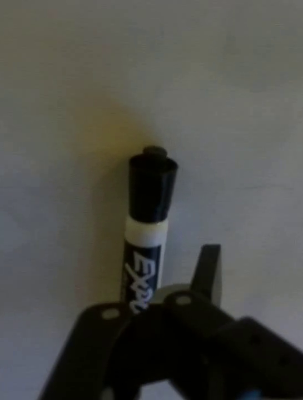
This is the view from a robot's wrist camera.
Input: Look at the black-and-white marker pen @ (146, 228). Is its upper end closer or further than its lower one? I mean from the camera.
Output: Closer
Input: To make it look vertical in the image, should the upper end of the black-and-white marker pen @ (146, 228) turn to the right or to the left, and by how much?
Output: Turn it 7 degrees to the left
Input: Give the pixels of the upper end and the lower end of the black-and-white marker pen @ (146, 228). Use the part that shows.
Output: (156, 146) and (135, 313)
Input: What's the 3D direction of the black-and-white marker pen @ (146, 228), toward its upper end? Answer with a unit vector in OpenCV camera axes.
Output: (0.10, -0.85, -0.51)
